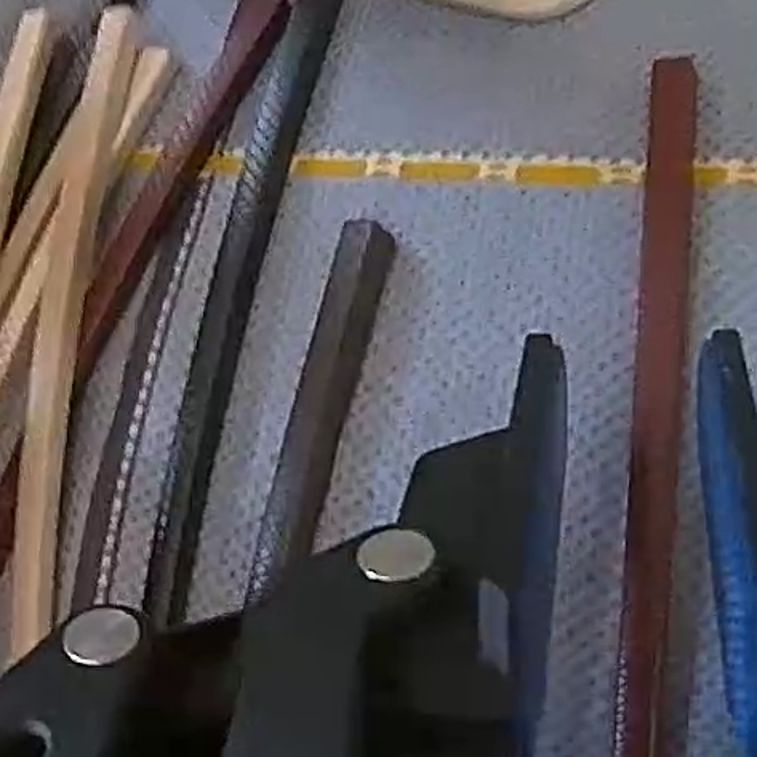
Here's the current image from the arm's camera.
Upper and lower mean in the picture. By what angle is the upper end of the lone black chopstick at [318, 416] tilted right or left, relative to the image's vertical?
Right by 15°
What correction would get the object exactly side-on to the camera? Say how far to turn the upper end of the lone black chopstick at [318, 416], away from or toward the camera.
Turn it toward the camera by 8°
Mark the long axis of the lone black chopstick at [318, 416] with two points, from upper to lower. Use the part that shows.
[375, 221] and [268, 610]
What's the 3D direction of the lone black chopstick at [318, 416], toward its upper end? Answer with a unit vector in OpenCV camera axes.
(0.27, -0.95, 0.18)
